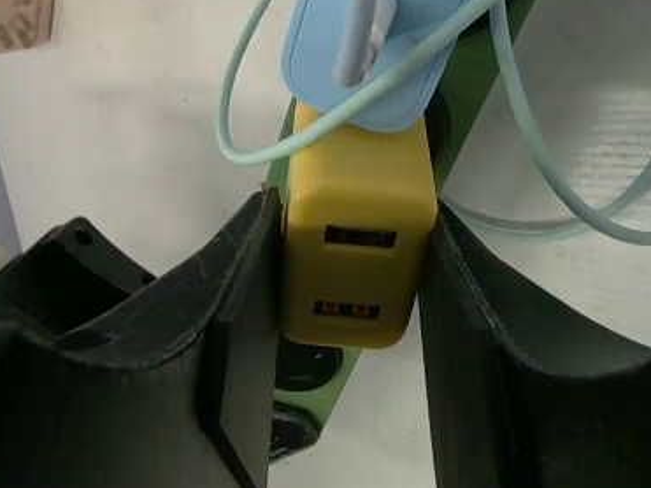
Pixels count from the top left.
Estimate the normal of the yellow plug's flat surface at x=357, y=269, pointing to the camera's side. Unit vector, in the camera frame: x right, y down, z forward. x=-0.07, y=0.60, z=-0.79
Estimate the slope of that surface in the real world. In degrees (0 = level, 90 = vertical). 45 degrees
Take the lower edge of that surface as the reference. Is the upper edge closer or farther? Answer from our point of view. closer
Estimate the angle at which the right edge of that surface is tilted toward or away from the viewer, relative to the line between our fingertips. toward by 1 degree
